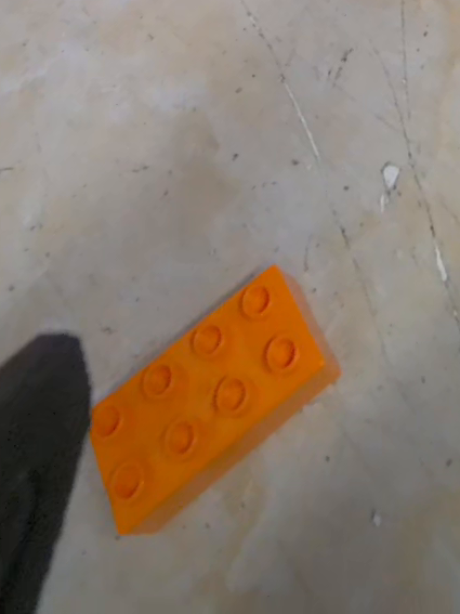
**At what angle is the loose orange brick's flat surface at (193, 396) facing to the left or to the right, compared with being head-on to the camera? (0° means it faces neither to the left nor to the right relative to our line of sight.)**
25 degrees left

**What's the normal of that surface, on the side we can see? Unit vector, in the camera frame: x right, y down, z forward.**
[-0.39, -0.18, -0.90]

